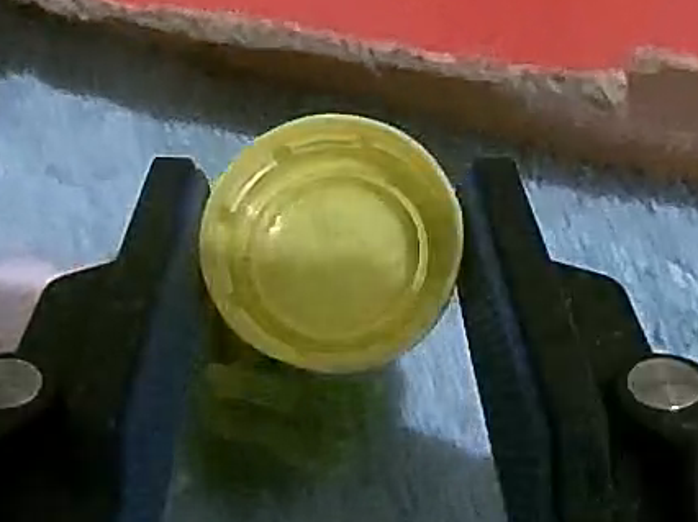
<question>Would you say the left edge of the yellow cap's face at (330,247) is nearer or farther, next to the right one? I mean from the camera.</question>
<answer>farther</answer>
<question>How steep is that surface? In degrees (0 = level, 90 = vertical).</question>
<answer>16°</answer>
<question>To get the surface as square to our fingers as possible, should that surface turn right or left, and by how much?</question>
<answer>turn it right by 13°</answer>
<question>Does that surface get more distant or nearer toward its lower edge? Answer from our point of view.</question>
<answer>nearer</answer>
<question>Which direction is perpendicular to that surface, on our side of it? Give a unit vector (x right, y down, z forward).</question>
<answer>x=-0.14, y=-0.17, z=-0.98</answer>
